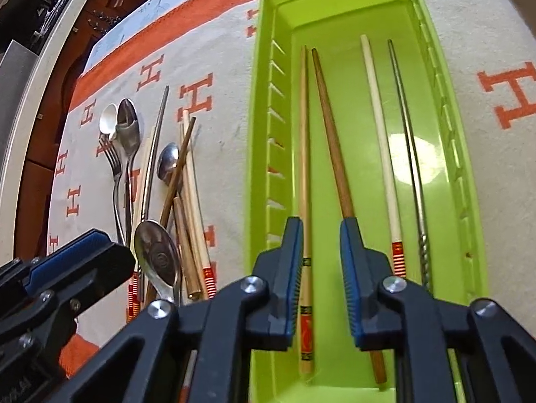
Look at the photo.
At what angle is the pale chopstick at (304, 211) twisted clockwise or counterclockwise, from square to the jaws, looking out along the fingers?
2° counterclockwise

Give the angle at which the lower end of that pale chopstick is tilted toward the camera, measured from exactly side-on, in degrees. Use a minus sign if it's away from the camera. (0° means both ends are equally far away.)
12

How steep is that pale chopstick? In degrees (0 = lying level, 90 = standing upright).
1°

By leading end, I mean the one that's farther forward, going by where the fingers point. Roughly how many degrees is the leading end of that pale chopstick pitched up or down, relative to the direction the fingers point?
54° up

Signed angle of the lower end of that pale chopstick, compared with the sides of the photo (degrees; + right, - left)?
1

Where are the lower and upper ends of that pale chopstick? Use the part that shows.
(308, 374) and (304, 46)

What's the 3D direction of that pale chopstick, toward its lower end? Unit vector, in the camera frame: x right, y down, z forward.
(-0.02, 0.98, -0.18)

